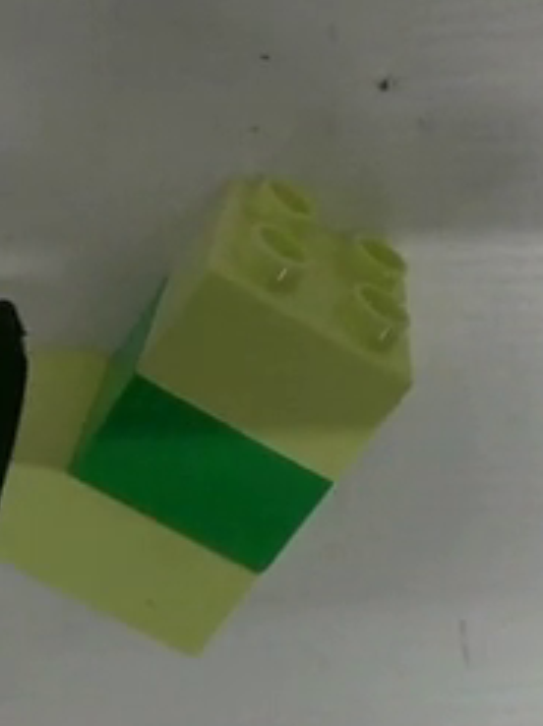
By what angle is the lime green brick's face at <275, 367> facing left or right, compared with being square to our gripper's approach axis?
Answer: 0 deg.
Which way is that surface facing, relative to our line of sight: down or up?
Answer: Down.
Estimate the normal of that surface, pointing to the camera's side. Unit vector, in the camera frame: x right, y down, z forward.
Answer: [-0.07, 0.53, -0.85]
